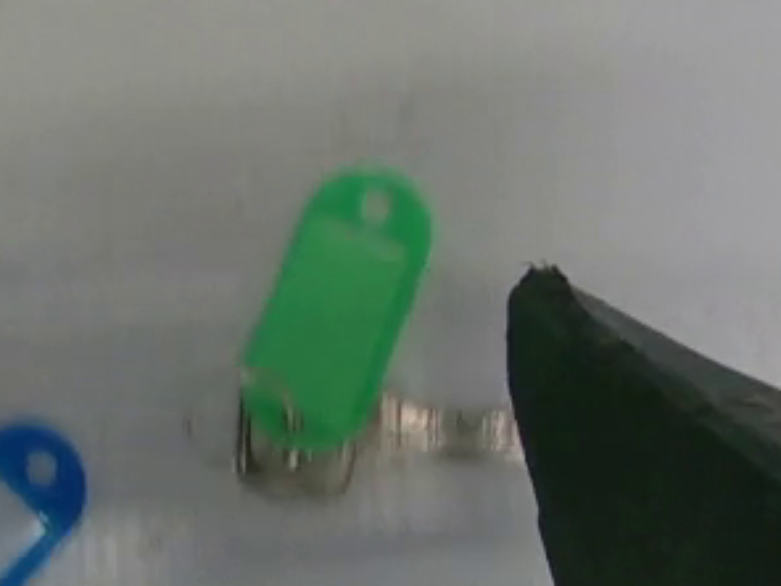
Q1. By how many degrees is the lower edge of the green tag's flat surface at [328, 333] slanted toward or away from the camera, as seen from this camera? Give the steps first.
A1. Normal (right, down, forward): [0.02, -0.06, -1.00]
Result: Toward by 1°

